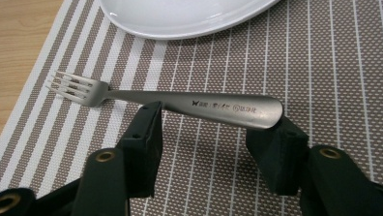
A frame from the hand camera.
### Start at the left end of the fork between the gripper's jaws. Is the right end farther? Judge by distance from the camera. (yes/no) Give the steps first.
Ends: right column 282, row 115; left column 47, row 84
Axis, left to right (right, down, forward): x=0.79, y=0.12, z=-0.60
Result: No

